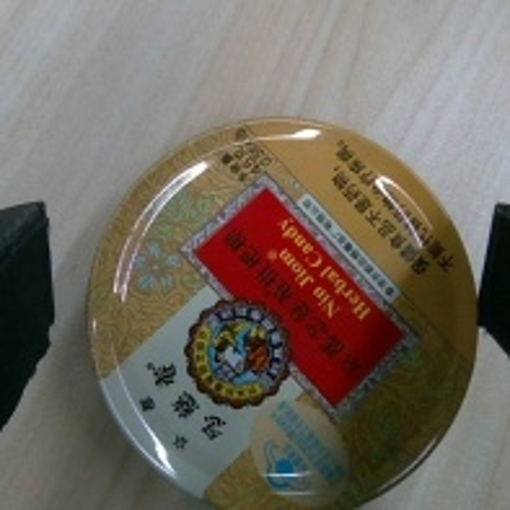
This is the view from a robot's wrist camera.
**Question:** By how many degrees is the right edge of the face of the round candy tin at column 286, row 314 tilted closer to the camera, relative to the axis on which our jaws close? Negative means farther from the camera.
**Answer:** -4

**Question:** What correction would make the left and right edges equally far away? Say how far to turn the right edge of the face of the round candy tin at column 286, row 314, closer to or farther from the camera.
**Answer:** Turn it closer to the camera by 11°.

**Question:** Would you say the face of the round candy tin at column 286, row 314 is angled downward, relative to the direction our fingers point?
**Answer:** No.

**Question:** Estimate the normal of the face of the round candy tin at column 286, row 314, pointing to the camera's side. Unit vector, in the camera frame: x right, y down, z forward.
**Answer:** (0.14, -0.09, -0.99)

